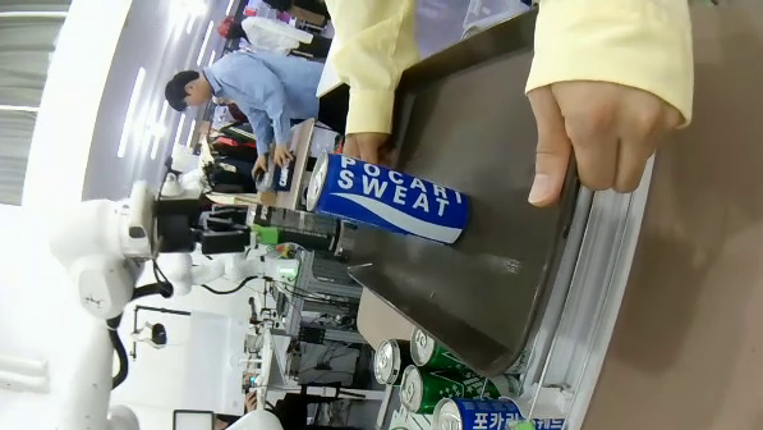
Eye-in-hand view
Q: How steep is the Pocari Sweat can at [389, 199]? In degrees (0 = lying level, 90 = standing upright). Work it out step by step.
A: Ends: right [465, 224]; left [311, 176]
Axis, left to right (right, down, forward): (0.91, 0.27, 0.32)
Up: (-0.90, -0.21, -0.38)
Result: 85 degrees
